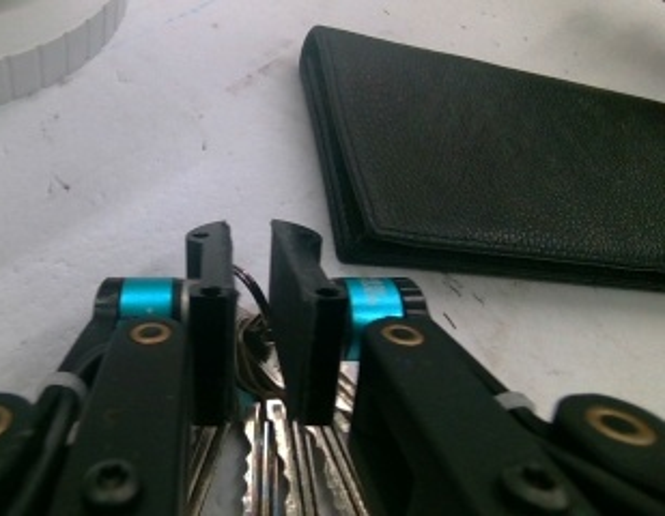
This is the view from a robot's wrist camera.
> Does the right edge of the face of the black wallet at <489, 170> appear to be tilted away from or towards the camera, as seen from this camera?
away
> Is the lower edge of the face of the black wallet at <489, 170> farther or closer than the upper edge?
closer
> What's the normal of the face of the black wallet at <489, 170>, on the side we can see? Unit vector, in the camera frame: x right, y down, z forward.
[0.44, -0.50, -0.74]
